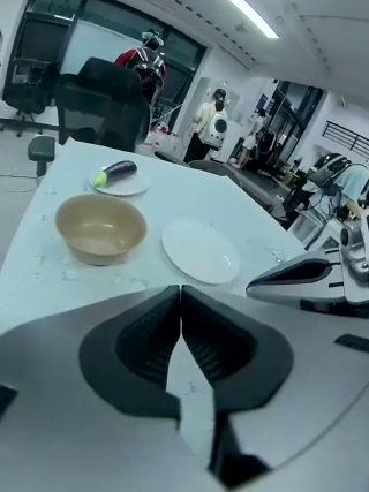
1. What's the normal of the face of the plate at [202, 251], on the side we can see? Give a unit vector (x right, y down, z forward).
[0.39, -0.68, -0.62]
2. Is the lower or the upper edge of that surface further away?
Upper
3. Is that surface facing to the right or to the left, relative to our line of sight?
Right
